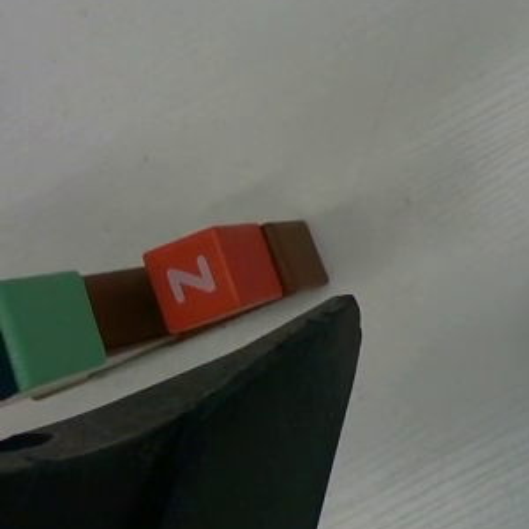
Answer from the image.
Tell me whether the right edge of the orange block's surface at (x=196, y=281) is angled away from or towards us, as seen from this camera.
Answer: towards
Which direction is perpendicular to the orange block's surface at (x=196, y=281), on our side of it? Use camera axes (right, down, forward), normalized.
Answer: [-0.45, 0.12, -0.89]
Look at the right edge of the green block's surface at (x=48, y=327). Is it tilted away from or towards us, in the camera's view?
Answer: away
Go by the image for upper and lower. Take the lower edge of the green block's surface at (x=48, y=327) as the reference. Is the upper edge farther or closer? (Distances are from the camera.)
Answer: farther
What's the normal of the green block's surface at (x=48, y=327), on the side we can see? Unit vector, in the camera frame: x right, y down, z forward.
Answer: [0.78, -0.26, -0.58]
